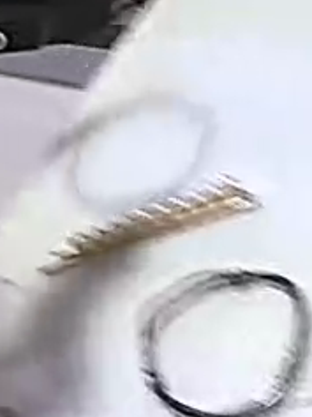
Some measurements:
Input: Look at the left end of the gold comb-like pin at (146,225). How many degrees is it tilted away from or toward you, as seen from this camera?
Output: away by 8°
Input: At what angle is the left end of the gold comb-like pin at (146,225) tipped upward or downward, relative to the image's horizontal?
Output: down by 19°
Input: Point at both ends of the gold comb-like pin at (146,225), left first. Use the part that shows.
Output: (39,262) and (254,187)
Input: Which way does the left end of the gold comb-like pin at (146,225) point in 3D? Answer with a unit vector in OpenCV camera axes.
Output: [-0.93, 0.33, 0.12]
